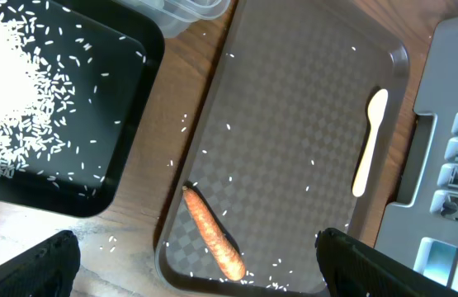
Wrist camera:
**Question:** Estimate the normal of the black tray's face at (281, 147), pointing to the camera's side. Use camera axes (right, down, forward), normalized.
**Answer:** [0.46, 0.07, -0.89]

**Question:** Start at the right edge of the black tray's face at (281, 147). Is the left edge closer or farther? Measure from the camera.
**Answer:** Closer.

